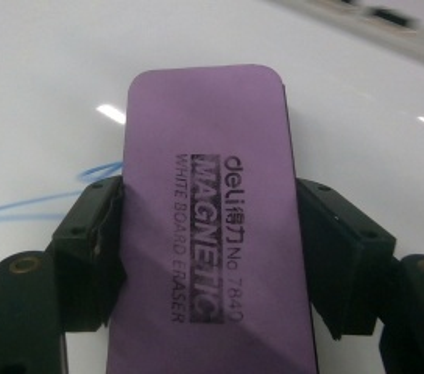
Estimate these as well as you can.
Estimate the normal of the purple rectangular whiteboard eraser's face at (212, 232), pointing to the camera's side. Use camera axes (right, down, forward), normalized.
x=0.01, y=-0.30, z=-0.96

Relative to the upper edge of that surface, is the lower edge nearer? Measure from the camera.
yes

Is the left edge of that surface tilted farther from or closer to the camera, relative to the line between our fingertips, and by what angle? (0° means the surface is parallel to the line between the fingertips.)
6 degrees farther from the camera

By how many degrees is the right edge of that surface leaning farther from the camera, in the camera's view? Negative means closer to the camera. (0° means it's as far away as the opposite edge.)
1

